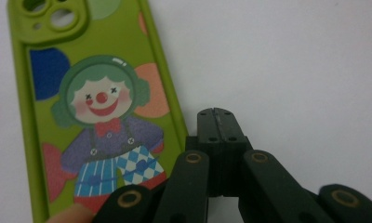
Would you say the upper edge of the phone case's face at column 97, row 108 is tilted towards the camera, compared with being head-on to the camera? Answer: no
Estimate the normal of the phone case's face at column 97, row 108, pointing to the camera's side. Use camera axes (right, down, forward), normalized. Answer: x=0.02, y=-0.17, z=-0.99
